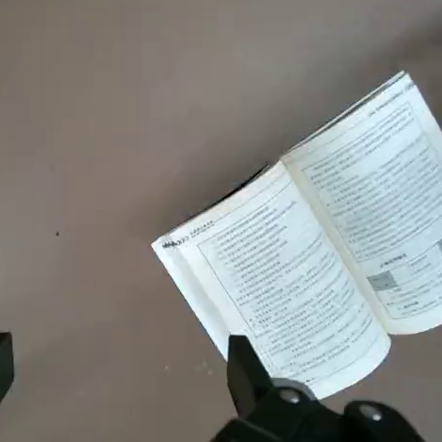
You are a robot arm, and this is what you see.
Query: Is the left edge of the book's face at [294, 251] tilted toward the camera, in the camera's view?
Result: Yes.
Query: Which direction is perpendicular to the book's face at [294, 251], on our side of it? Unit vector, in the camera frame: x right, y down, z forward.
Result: x=0.38, y=0.01, z=-0.93
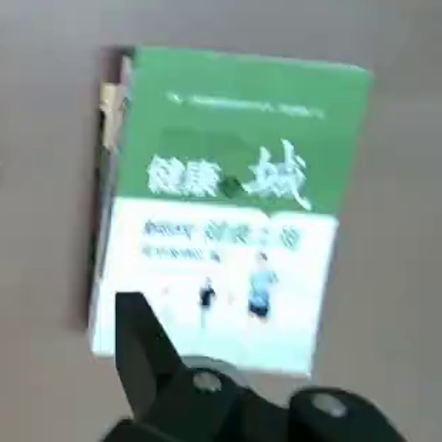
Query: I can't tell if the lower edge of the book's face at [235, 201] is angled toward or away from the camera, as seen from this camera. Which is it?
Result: Away.
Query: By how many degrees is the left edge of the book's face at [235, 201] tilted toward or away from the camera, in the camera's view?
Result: Toward by 24°.
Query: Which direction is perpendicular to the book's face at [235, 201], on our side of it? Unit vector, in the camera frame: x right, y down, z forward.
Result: x=0.36, y=0.34, z=-0.87
